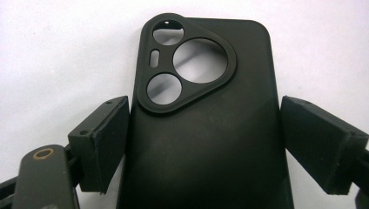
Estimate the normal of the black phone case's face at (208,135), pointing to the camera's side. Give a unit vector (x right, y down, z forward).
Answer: [0.01, -0.29, -0.96]
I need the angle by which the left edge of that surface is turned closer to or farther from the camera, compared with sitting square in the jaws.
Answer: Closer by 1 deg.
